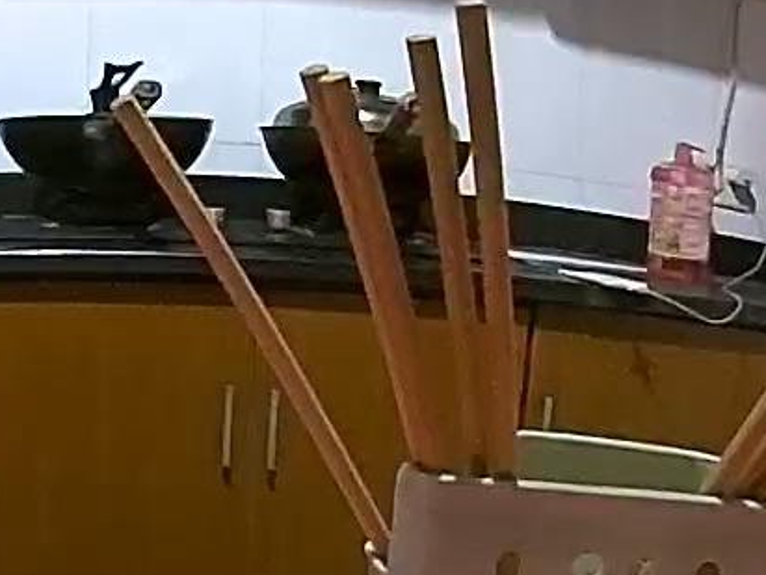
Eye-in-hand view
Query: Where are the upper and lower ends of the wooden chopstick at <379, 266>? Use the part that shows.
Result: <318, 65> and <433, 471>
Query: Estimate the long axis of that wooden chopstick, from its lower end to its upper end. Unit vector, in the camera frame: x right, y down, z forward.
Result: [-0.22, -0.84, -0.50]
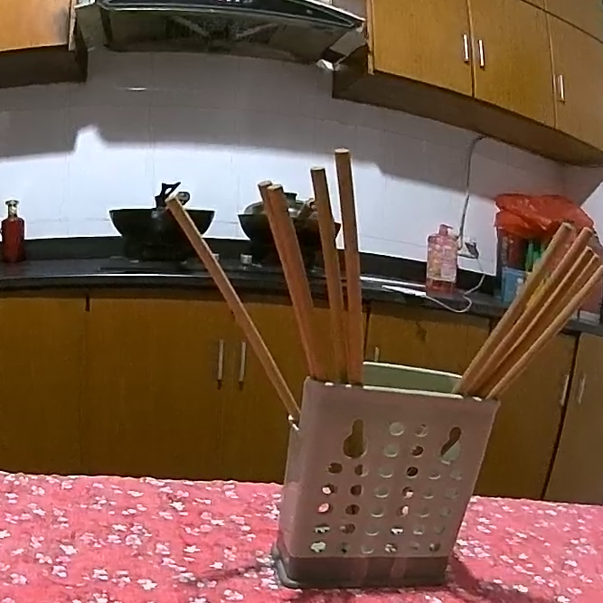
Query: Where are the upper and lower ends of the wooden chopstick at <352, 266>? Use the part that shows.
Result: <341, 149> and <356, 384>
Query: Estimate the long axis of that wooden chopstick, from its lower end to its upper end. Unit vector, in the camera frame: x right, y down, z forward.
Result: [-0.08, -0.89, -0.44]
